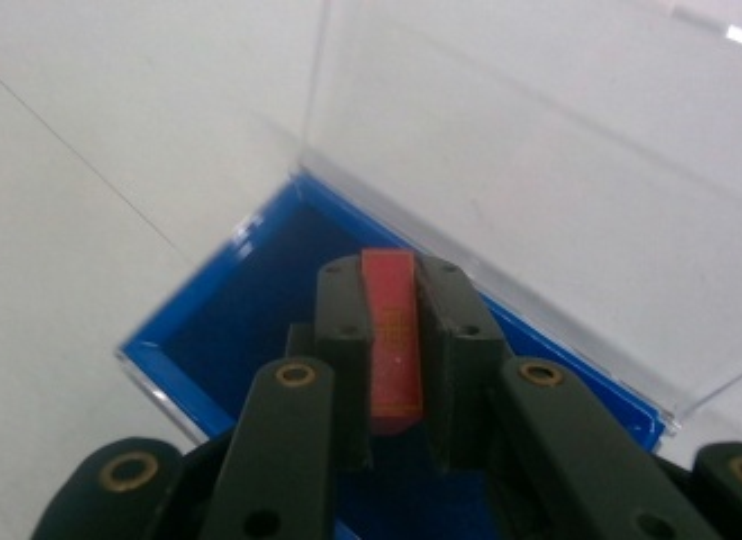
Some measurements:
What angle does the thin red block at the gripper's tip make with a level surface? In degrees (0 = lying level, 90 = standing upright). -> 3 degrees
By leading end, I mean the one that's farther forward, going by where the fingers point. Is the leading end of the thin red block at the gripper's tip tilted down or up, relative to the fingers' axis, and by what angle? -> 44 degrees up
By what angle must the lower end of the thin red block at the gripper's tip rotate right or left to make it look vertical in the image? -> turn it 3 degrees left
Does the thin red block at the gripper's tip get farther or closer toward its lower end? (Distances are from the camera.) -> closer
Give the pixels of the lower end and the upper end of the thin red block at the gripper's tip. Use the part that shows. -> x=400, y=433 and x=392, y=247
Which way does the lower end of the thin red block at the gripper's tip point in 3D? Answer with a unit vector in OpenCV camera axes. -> [0.02, 0.89, -0.46]
